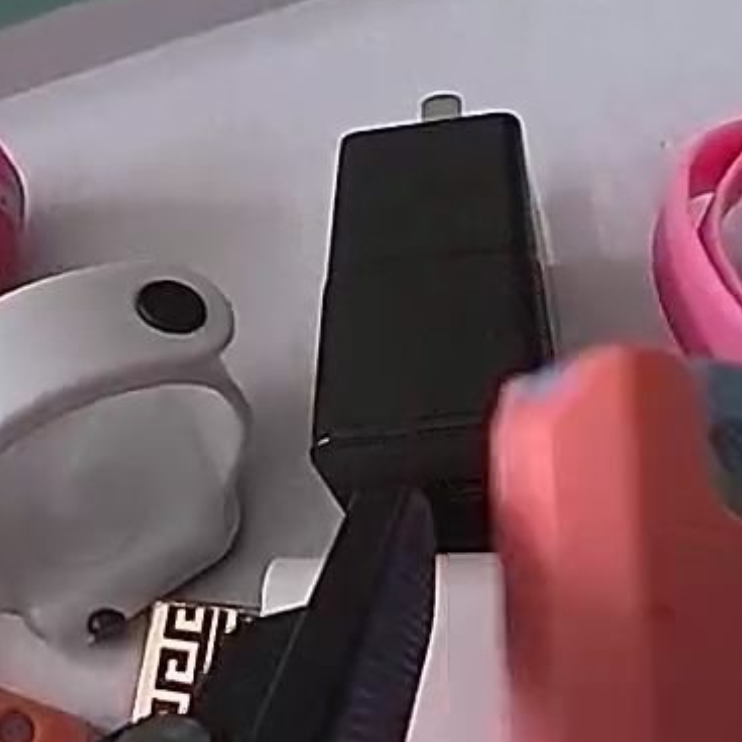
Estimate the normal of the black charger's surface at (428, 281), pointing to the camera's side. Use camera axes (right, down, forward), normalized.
(-0.23, -0.50, -0.84)
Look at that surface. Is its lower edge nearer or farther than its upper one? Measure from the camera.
nearer
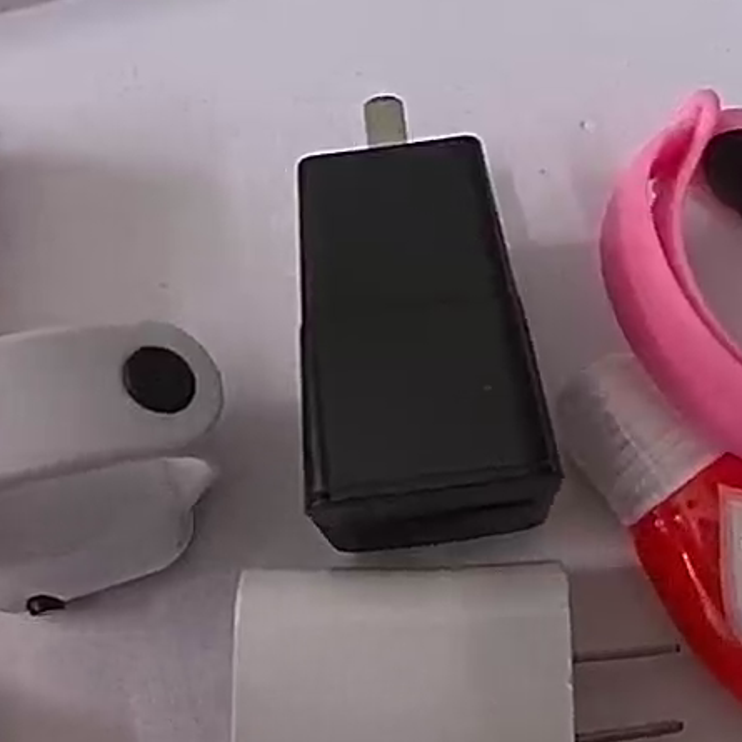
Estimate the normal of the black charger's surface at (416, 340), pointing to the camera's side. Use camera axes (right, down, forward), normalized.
(-0.08, -0.30, -0.95)
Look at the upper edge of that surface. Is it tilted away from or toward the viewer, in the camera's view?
away
